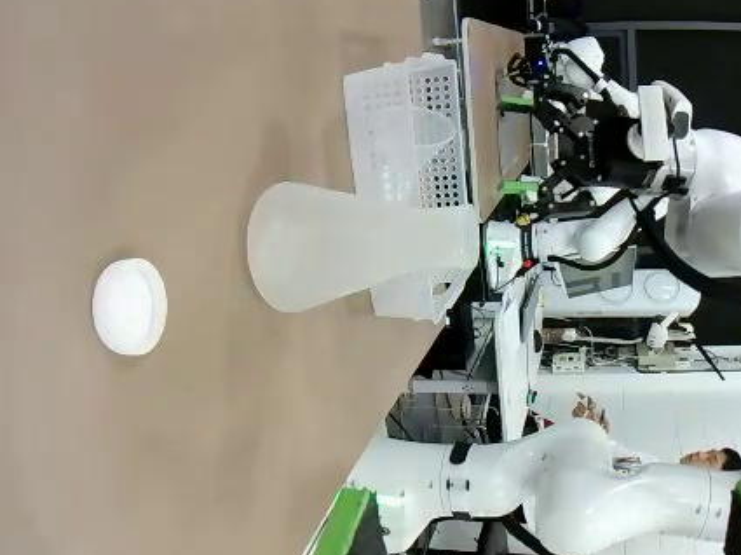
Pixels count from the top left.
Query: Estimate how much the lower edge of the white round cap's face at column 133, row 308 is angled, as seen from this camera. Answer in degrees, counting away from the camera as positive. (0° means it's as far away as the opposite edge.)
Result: -3
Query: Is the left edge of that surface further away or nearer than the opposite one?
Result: nearer
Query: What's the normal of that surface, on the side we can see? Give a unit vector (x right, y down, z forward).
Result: [0.91, -0.04, -0.41]
